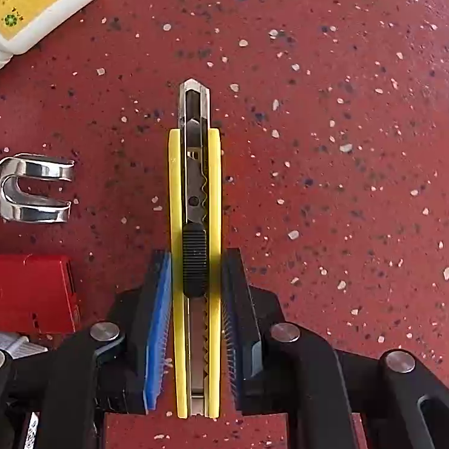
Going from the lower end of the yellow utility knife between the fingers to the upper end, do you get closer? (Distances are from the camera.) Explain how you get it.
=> Ends: upper x=193, y=79; lower x=201, y=418
Axis, lower to upper (right, down, forward): (-0.01, -0.98, -0.18)
Result: yes
